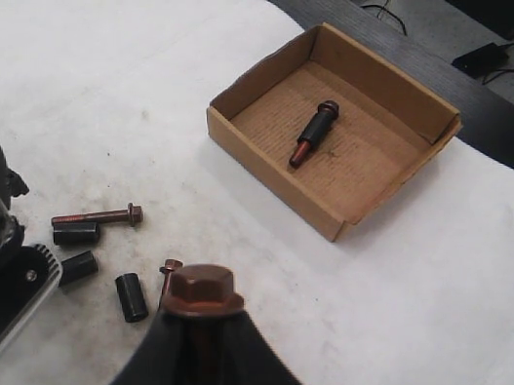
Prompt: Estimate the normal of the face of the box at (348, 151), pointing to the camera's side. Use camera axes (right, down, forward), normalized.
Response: x=0.10, y=-0.49, z=-0.87

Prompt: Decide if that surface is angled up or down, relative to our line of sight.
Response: up

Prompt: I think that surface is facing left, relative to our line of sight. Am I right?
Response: no

